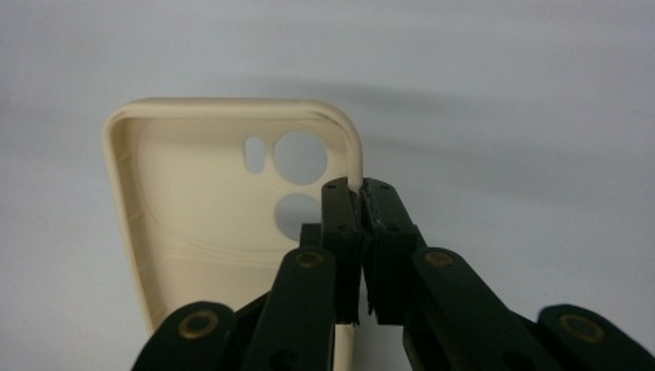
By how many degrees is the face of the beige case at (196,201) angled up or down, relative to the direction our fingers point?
3° down

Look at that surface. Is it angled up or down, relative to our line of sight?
Down

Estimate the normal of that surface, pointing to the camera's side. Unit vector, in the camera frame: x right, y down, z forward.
(-0.04, 0.35, -0.94)

